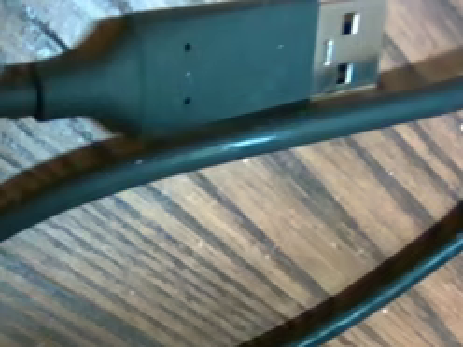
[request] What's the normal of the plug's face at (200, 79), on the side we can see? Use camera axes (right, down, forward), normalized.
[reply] x=0.50, y=0.15, z=-0.85
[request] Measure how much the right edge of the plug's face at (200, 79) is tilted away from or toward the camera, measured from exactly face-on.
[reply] Away by 27°.
